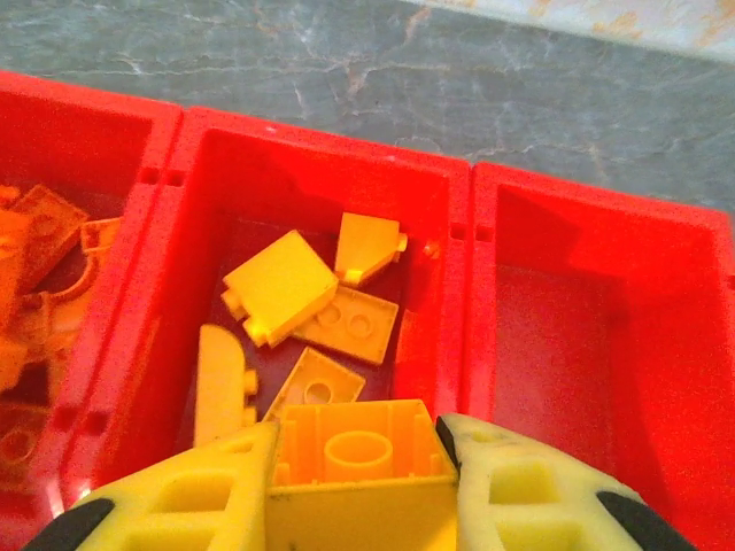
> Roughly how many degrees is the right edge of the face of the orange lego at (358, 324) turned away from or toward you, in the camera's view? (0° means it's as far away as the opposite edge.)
9° away from me
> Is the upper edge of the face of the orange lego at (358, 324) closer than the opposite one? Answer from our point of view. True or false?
False
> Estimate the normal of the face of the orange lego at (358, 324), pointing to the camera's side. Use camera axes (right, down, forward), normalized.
[0.17, -0.33, -0.93]
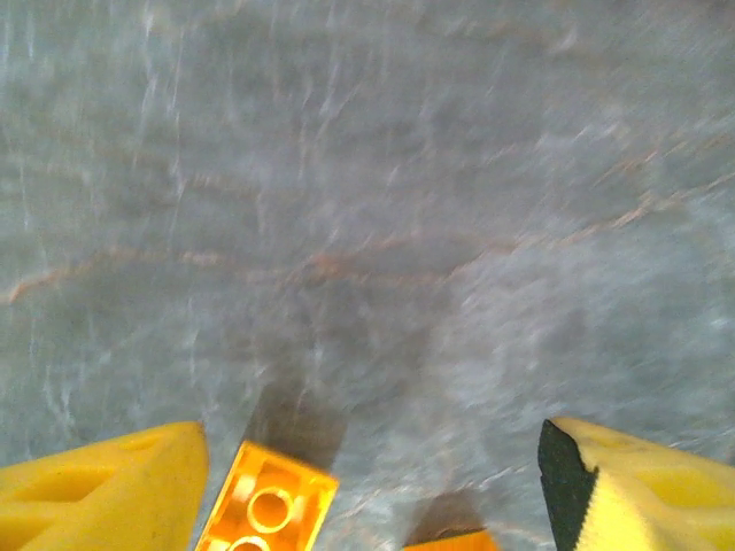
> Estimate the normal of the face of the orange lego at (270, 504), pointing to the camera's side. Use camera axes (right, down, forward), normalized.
[0.00, -0.14, -0.99]
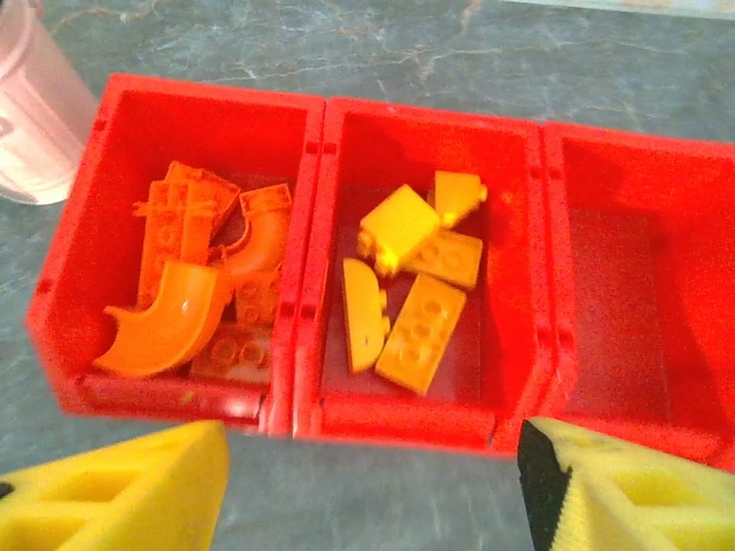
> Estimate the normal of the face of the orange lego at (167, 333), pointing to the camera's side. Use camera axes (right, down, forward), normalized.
[-0.27, -0.05, -0.96]
